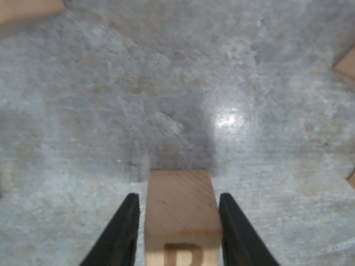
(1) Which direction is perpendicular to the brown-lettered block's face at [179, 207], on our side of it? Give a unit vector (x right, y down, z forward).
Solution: x=0.06, y=-0.83, z=-0.55
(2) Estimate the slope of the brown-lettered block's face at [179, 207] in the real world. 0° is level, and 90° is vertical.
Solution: 88°.
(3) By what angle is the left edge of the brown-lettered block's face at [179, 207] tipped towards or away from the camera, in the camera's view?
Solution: Towards the camera by 5°.
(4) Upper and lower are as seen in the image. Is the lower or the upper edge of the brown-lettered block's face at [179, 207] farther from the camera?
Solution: The upper edge.
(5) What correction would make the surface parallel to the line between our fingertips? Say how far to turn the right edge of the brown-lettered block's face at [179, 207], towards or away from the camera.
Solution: Turn it towards the camera by 4°.
